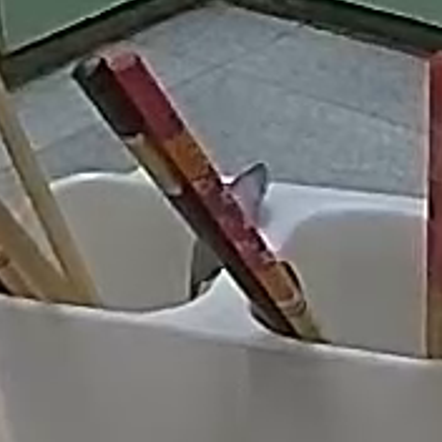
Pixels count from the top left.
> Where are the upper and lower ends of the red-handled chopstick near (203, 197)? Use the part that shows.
(94, 51) and (313, 343)
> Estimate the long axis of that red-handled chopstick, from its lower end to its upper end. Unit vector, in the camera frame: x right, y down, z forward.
[-0.45, -0.59, -0.67]
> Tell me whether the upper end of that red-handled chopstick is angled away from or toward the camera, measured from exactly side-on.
toward
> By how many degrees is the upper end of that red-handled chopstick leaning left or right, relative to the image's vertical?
left by 37°
